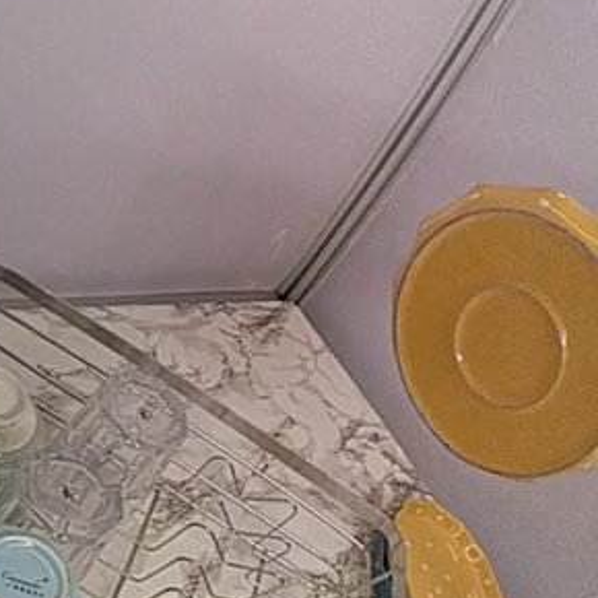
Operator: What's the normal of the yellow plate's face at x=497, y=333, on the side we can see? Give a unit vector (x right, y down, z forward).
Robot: (-0.53, 0.11, -0.84)
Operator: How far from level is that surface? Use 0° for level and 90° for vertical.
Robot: 87 degrees.
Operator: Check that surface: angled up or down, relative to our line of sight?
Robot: Down.
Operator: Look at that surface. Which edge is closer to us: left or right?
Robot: The right edge.
